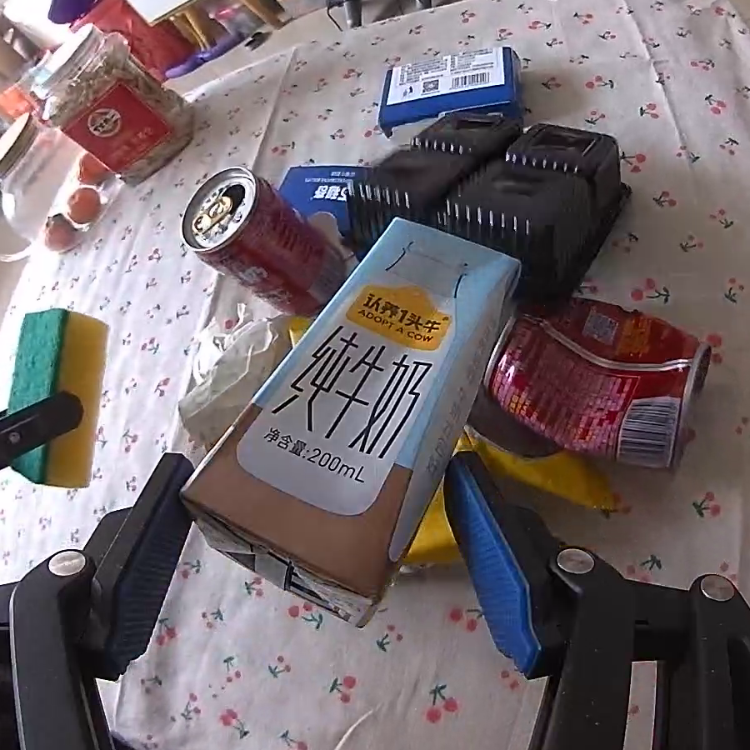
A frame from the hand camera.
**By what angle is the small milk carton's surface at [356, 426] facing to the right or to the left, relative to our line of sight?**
Right by 3°.

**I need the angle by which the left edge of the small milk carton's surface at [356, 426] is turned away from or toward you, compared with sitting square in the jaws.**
Away by 1°.

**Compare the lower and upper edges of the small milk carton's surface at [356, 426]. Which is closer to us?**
Lower.

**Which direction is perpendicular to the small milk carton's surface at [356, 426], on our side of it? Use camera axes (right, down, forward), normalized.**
[0.07, -0.56, -0.83]

